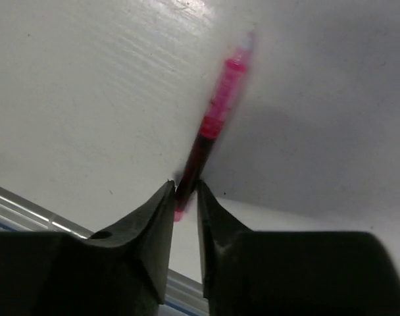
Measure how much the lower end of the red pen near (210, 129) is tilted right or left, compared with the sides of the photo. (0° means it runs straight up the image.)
Left by 22°.
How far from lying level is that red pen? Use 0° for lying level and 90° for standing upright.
2°.
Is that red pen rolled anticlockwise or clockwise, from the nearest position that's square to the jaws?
Clockwise.
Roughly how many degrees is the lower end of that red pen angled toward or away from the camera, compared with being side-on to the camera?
Away by 41°.
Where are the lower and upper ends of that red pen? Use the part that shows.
(172, 219) and (250, 31)
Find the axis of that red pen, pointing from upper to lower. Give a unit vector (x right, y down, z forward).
x=-0.29, y=0.69, z=0.66
